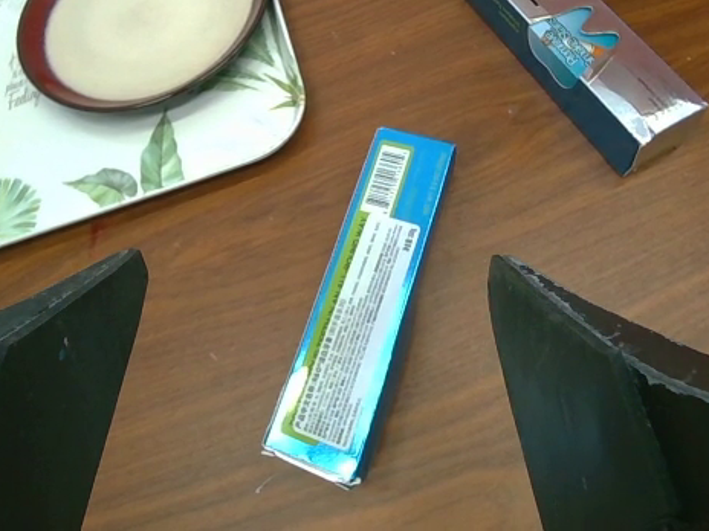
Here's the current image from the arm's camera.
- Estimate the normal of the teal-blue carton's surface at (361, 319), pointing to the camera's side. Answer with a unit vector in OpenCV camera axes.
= (-0.14, -0.29, -0.95)
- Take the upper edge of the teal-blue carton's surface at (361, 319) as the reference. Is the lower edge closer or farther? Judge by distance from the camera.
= closer
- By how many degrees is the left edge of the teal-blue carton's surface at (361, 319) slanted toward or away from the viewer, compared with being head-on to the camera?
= away from the viewer by 7°
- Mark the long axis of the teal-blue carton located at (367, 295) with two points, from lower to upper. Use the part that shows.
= (311, 475) and (417, 132)
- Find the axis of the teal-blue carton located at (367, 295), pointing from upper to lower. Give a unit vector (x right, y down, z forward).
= (-0.30, 0.92, -0.25)
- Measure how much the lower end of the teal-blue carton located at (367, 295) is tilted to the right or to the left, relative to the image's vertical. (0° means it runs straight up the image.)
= to the left by 17°
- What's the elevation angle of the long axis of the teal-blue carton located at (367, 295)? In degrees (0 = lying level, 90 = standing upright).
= 0°
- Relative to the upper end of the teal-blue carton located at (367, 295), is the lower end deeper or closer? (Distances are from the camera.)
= closer
